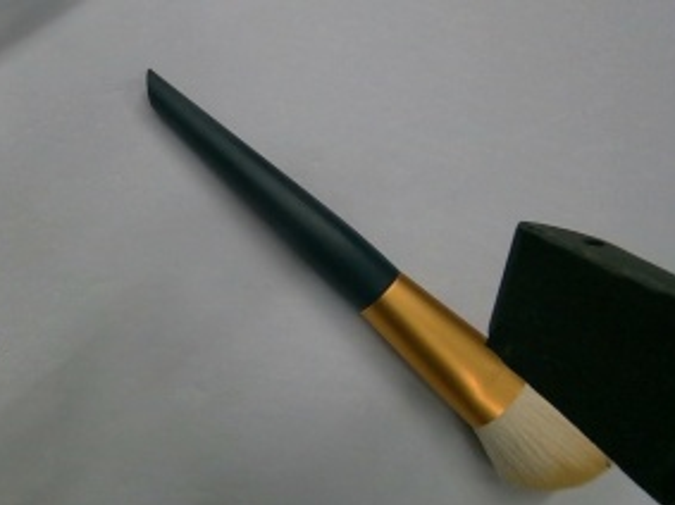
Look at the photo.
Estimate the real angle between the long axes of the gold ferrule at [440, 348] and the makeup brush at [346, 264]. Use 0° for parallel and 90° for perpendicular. 1 degree
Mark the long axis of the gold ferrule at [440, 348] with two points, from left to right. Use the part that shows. [382, 293] and [504, 410]
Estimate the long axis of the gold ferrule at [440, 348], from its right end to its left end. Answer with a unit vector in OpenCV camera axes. (-0.71, -0.70, 0.02)
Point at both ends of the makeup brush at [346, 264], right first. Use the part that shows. [586, 484] and [143, 80]
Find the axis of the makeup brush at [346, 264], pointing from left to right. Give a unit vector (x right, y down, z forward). (0.73, 0.68, -0.02)
